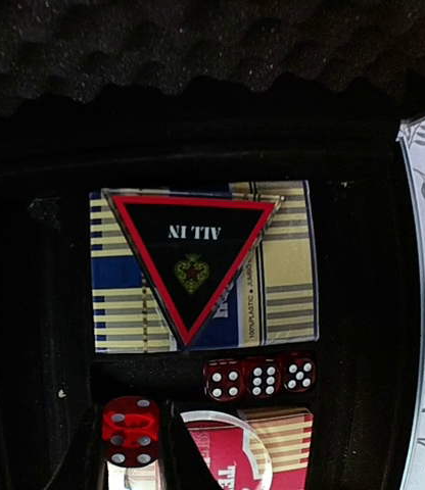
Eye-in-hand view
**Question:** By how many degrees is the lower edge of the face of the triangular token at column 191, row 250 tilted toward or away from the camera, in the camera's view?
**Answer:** 5° toward

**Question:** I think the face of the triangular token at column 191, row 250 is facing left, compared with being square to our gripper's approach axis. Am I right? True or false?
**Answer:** True

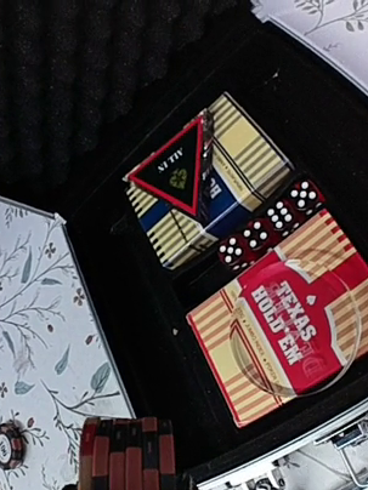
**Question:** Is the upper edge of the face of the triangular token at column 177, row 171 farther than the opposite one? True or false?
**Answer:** True

